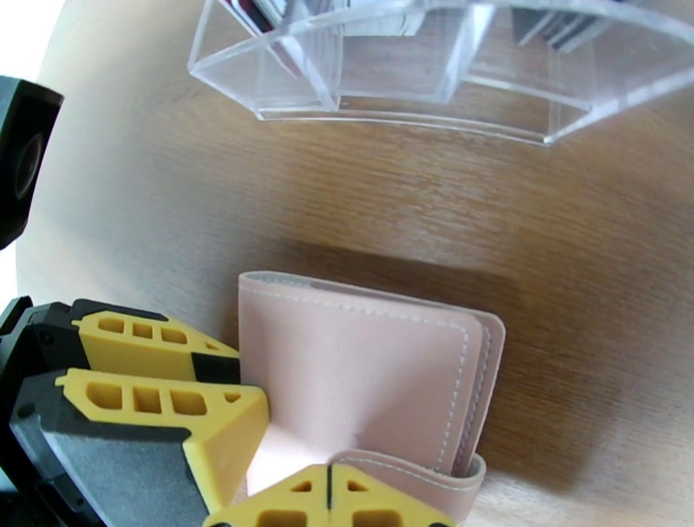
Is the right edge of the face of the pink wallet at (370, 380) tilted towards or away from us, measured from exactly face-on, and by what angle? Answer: Towards by 25 degrees
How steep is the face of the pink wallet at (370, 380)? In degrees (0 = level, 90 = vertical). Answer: 2 degrees
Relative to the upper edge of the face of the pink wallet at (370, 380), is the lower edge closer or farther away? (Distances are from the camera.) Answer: Farther away
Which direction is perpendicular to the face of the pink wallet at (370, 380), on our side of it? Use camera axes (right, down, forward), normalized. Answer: [-0.45, 0.07, -0.89]
